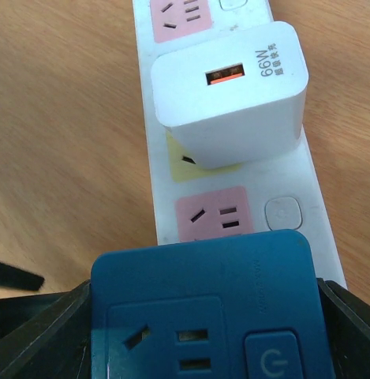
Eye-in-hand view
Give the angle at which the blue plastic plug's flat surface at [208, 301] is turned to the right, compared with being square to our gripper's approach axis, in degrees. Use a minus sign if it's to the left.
-11

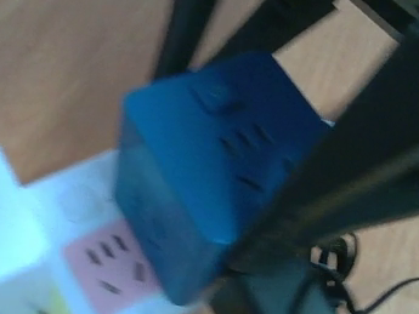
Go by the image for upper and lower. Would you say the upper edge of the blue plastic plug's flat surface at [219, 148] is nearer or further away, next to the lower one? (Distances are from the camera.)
further away

